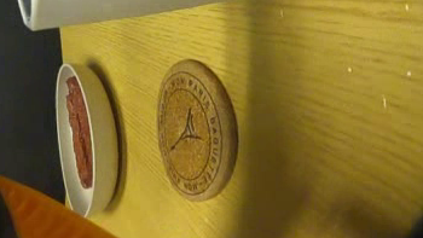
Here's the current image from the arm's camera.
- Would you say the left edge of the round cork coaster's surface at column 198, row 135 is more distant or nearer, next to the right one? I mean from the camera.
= more distant
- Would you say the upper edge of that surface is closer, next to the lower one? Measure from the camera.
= yep
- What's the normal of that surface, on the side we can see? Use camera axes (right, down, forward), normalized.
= x=-0.83, y=0.15, z=-0.55
